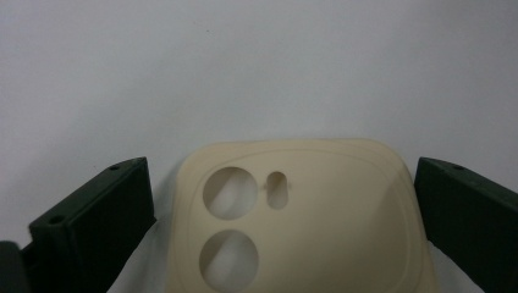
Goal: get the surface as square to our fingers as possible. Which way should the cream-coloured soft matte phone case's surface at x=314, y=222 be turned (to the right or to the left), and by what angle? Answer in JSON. {"turn": "none", "degrees": 0}
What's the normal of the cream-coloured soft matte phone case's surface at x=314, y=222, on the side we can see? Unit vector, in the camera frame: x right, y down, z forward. x=0.00, y=-0.38, z=-0.92
